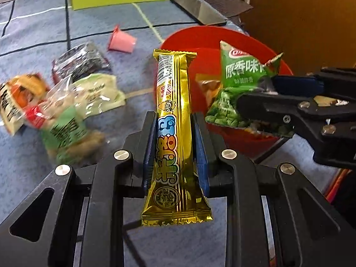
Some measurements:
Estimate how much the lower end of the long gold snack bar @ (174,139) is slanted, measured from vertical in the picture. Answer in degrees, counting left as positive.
-2
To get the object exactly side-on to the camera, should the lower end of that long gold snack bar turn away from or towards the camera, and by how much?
turn it away from the camera by 24°
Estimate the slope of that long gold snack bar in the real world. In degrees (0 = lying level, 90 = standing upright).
7°
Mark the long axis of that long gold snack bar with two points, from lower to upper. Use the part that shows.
(177,227) and (171,49)
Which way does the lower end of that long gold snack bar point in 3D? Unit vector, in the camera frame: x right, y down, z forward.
x=0.05, y=0.94, z=-0.35
